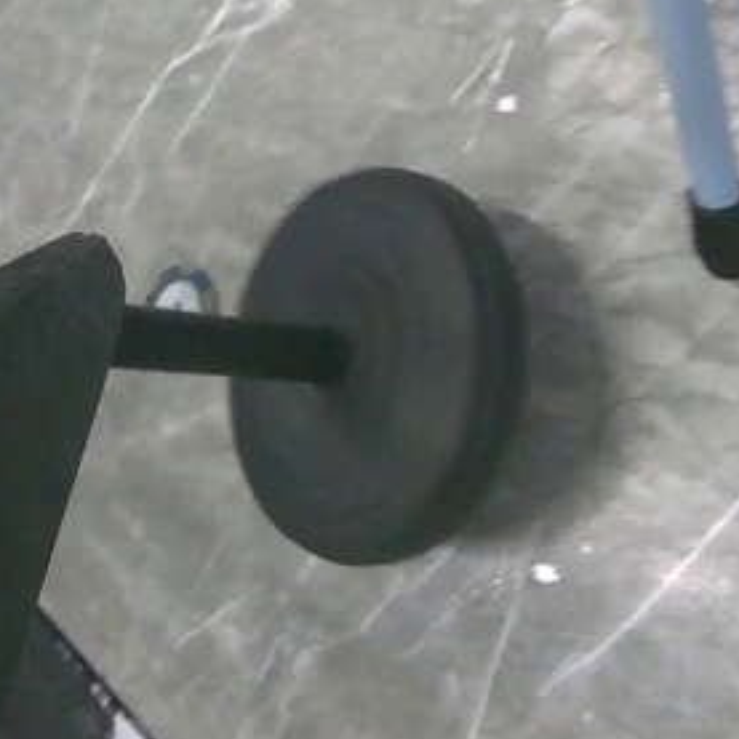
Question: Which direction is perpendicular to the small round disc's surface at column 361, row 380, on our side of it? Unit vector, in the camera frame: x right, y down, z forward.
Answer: x=-0.69, y=-0.06, z=-0.72

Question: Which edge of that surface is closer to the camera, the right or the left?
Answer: the right edge

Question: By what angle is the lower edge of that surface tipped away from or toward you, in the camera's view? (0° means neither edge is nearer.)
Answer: 4 degrees toward me

